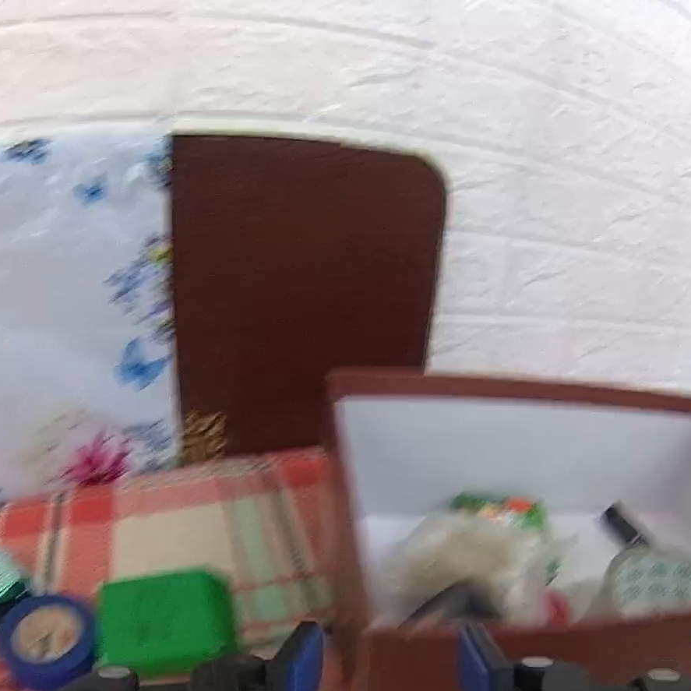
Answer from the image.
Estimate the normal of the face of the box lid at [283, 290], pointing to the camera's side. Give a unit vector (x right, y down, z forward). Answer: x=0.38, y=0.29, z=-0.88
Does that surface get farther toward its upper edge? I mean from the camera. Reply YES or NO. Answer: NO
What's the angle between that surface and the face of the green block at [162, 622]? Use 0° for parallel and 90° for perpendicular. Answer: 83°
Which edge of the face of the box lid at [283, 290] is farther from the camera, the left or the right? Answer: Right
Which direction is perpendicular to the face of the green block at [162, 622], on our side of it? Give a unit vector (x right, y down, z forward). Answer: x=0.08, y=-0.91, z=-0.40
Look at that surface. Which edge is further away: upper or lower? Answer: Upper
